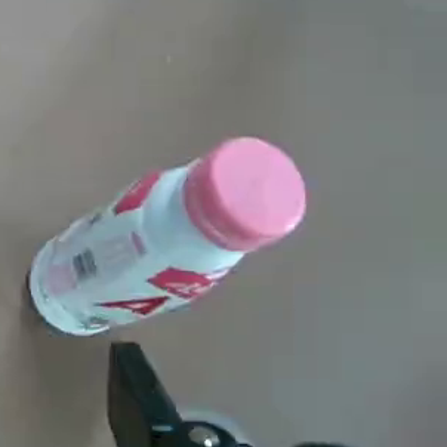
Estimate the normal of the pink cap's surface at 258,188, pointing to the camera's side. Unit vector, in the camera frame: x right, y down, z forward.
(0.54, -0.23, -0.81)
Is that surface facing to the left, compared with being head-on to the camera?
no
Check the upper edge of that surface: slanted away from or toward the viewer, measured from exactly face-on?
away
